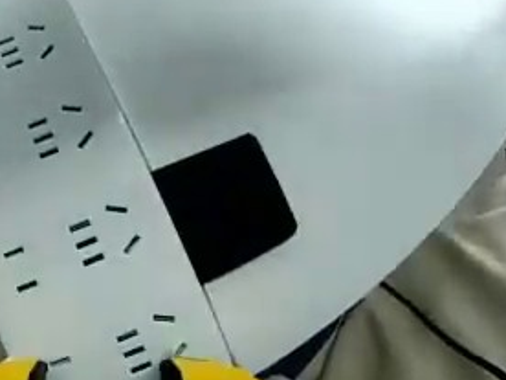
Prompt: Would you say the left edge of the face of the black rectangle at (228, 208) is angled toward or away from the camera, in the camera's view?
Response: Toward

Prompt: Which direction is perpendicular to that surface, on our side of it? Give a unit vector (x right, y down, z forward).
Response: [0.46, -0.26, -0.85]

